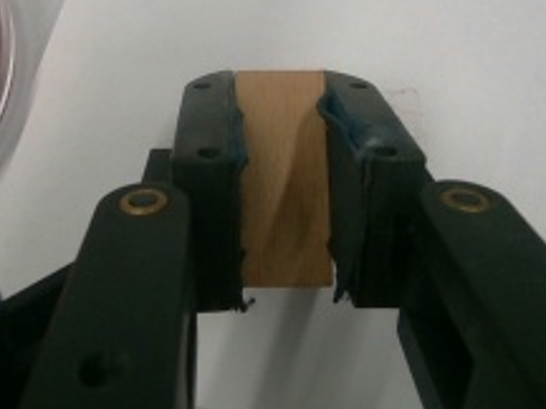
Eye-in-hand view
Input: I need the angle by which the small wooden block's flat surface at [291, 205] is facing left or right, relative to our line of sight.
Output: Right by 3 deg
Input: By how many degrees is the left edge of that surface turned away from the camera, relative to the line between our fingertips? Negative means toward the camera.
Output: 1
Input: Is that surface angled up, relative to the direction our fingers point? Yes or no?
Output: Yes
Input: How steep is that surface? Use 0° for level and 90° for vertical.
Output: 6 deg
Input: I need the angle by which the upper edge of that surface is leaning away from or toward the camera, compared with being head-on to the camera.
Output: 0 deg
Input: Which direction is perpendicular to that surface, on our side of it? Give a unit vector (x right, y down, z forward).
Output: [0.03, 0.01, -1.00]
